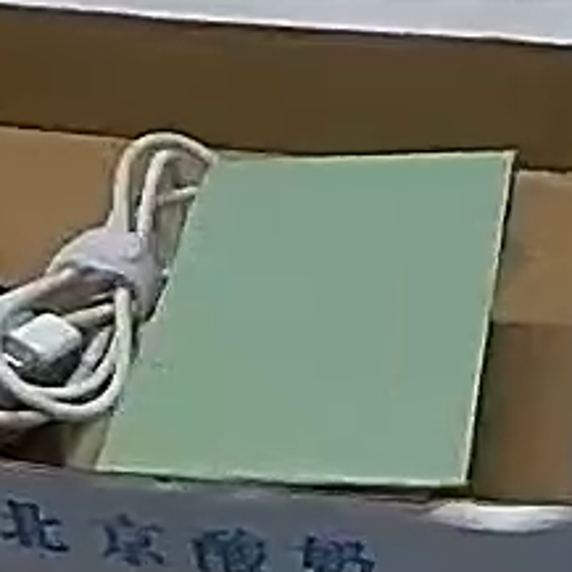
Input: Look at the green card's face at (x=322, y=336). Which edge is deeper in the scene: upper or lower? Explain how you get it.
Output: Normal (right, down, forward): x=-0.20, y=-0.72, z=-0.67
Result: upper
